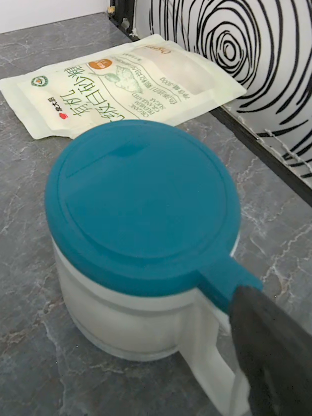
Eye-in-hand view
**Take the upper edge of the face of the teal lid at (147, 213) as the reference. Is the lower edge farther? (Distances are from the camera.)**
no

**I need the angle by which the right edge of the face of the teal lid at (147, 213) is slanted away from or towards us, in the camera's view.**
away by 5 deg

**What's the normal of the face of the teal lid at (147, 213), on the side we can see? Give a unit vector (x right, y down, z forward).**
[0.09, -0.56, -0.82]

